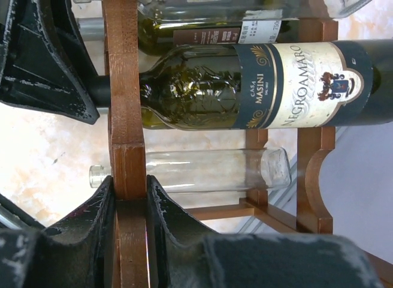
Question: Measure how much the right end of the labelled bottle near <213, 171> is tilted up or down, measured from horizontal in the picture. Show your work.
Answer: Ends: right <290, 169>; left <146, 172>
Result: 1° up.

